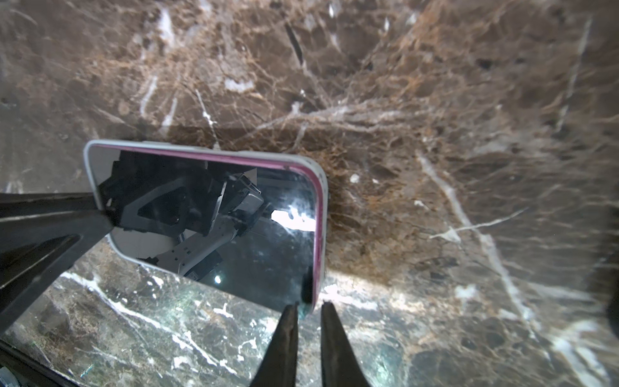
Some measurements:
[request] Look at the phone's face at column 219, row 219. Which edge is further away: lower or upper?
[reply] Lower
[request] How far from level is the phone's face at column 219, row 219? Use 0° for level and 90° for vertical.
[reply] 2 degrees
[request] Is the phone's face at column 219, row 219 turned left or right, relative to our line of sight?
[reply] Left
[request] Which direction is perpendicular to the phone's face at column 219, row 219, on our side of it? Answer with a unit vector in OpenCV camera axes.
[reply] [-0.32, 0.28, -0.91]
